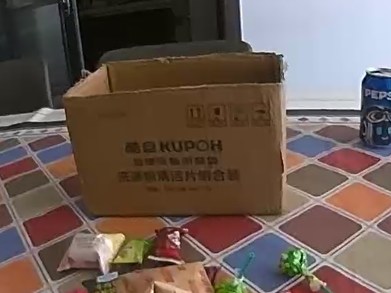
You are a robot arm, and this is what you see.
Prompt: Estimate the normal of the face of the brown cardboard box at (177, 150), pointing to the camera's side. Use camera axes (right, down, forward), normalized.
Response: (-0.17, 0.43, -0.89)

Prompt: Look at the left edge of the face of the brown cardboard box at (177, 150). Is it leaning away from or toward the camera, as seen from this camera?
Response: Away.

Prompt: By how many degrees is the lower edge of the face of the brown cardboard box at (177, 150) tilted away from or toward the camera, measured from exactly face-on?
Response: Away by 27 deg.

